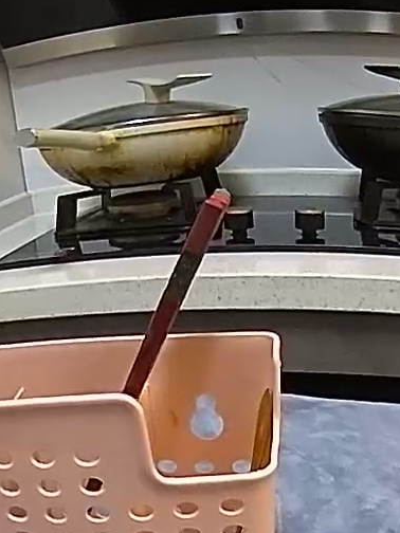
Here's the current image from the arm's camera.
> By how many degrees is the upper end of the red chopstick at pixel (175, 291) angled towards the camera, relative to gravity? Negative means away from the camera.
2
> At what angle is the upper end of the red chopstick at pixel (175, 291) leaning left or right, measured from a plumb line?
27 deg right.
